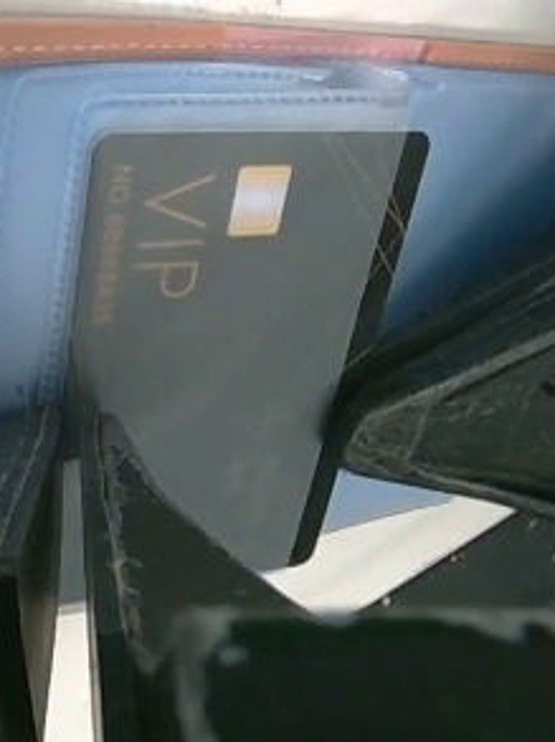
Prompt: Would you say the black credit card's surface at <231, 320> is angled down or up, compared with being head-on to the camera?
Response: Down.

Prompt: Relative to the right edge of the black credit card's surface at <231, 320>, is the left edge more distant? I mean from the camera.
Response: No.

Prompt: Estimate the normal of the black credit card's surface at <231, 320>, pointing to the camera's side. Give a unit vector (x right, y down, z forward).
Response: x=0.61, y=0.45, z=-0.66

